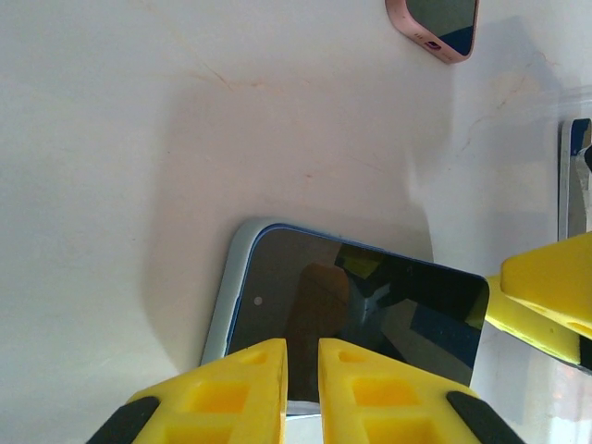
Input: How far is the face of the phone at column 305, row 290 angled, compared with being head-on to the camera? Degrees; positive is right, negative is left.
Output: 39
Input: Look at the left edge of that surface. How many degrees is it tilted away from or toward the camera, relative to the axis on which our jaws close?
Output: toward the camera by 37 deg
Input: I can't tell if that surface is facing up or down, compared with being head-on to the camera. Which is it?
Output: down
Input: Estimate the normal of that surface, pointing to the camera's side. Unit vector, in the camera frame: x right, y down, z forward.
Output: (0.59, 0.07, -0.80)
